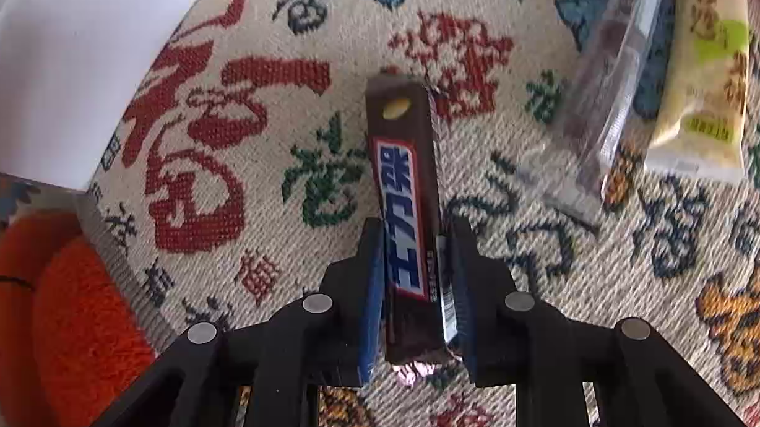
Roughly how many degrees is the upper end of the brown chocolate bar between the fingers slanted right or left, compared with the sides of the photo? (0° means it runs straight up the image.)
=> Left by 5 degrees.
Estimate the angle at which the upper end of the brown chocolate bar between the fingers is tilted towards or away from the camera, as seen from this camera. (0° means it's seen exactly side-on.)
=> Away by 4 degrees.
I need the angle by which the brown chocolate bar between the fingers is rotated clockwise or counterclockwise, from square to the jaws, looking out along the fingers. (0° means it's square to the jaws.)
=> Counterclockwise by 6 degrees.
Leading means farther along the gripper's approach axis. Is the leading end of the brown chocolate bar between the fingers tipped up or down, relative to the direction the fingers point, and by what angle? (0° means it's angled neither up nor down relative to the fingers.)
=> Up by 59 degrees.
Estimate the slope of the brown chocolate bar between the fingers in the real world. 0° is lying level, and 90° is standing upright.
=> 0 degrees.
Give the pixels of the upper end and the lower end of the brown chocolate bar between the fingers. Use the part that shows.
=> 395,69 and 421,363
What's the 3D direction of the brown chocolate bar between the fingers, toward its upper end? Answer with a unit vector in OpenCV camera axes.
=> x=-0.08, y=-0.99, z=0.07
